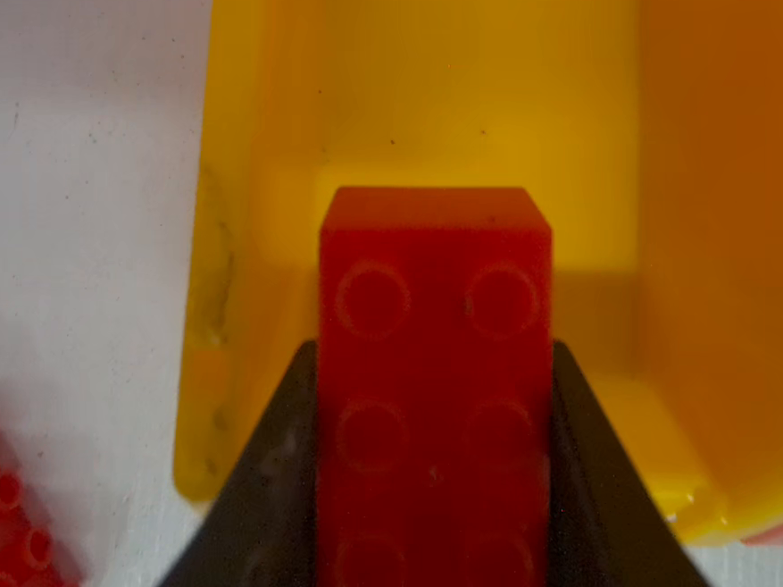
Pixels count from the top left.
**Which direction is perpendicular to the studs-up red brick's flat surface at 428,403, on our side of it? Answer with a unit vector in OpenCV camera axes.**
(-0.03, 0.27, -0.96)

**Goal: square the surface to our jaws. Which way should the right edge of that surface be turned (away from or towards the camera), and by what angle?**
turn it towards the camera by 1°

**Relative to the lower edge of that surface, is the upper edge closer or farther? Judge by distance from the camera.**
closer

